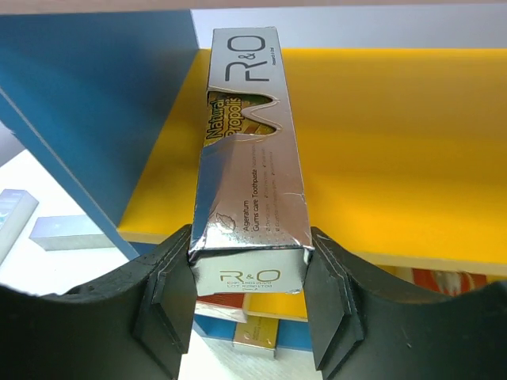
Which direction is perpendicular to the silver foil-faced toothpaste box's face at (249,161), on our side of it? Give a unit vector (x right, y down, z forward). x=-0.01, y=-0.63, z=-0.78
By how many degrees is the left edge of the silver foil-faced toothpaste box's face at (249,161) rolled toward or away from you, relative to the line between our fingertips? away by 1 degree
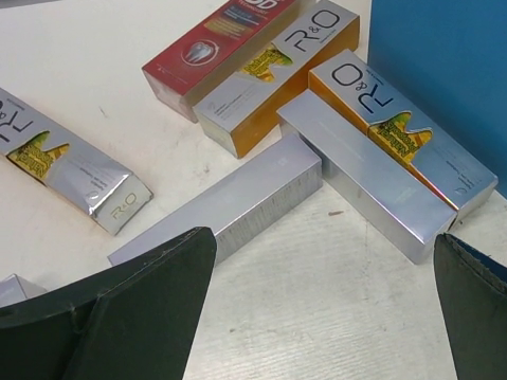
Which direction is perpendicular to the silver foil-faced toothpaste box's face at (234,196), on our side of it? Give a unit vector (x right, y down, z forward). x=-0.19, y=-0.51, z=-0.84
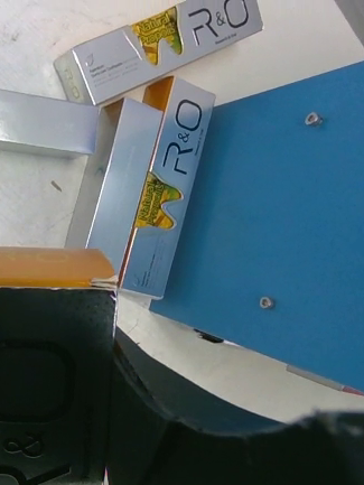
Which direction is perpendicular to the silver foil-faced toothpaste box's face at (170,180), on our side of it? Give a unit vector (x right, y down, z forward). x=0.61, y=0.09, z=-0.79
